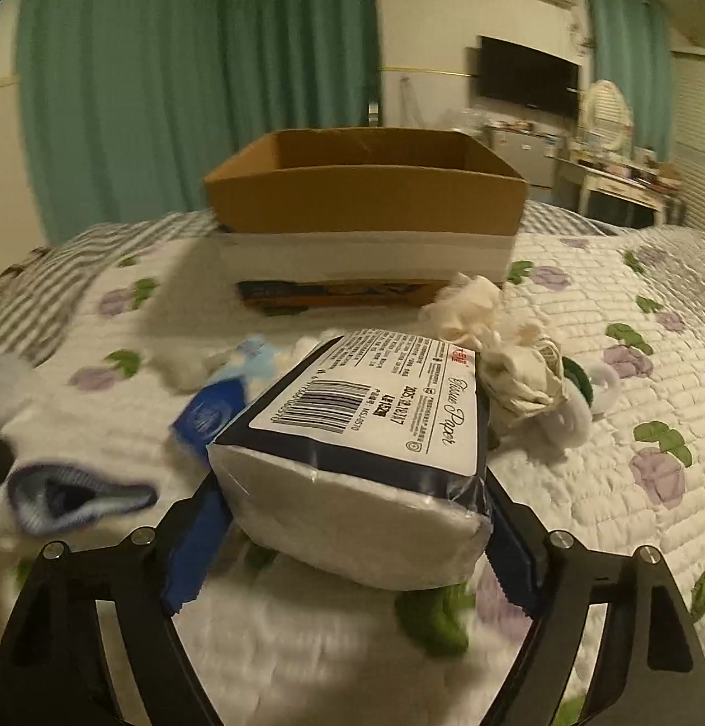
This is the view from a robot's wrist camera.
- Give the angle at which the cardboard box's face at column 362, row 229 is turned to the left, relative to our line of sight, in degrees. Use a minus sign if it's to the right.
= -1
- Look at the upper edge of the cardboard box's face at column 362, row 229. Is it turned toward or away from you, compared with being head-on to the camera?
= Toward me.
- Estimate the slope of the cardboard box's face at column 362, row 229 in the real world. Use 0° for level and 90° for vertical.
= 87 deg.
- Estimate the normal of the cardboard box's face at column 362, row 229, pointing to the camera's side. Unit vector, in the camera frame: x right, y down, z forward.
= x=-0.01, y=0.74, z=-0.68
